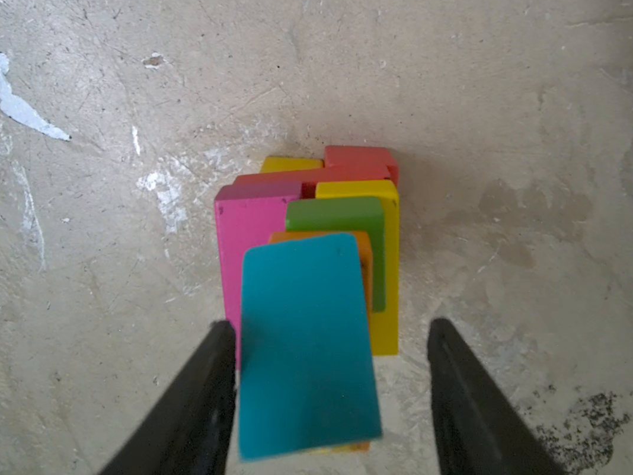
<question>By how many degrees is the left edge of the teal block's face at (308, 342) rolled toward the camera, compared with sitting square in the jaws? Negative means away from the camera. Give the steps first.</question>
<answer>Normal (right, down, forward): (-0.06, -0.34, -0.94)
Line between the fingertips: (1.00, 0.00, -0.02)
Result: -2</answer>
